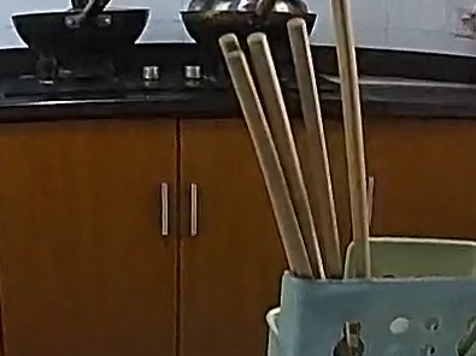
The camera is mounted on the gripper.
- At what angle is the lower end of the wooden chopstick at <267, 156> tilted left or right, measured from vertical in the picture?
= 17° right
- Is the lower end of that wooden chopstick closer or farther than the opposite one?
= Farther
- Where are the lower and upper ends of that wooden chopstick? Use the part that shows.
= <303, 280> and <227, 34>
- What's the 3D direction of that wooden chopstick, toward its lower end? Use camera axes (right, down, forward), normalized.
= [0.27, 0.82, 0.51]
